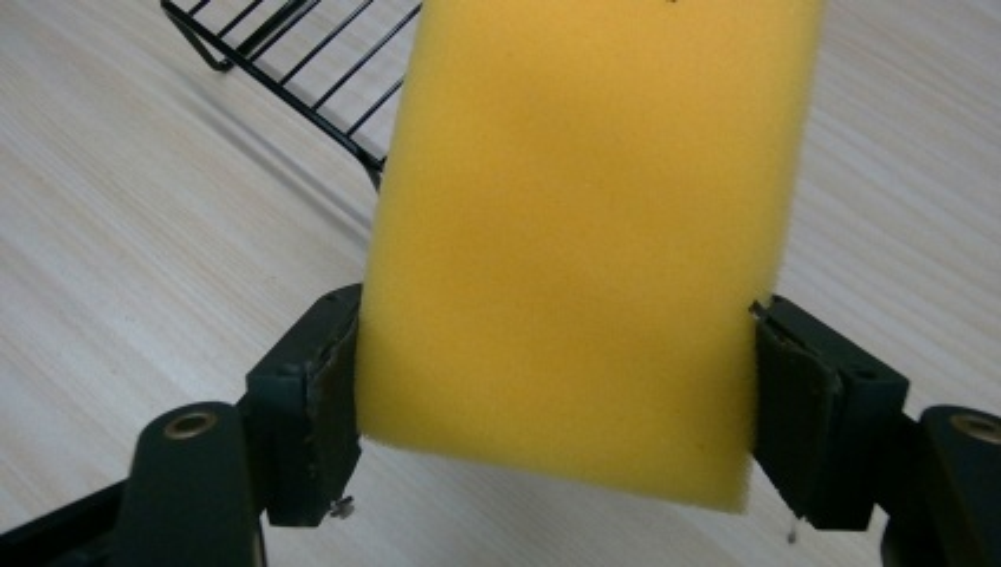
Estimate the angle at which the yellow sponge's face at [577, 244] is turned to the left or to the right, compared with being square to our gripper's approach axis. 1 deg left
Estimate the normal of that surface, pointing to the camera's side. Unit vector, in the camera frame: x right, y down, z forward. [-0.01, 0.00, -1.00]
